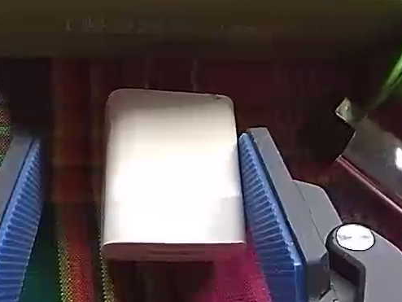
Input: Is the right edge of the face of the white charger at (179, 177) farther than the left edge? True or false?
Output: true
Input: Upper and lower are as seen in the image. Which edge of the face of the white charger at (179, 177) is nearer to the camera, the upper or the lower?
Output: the lower edge
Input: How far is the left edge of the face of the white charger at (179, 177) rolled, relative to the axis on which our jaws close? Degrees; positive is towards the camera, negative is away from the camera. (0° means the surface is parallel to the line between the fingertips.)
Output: 6
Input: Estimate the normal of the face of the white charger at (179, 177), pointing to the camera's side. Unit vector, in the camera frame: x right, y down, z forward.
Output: [0.22, -0.39, -0.89]
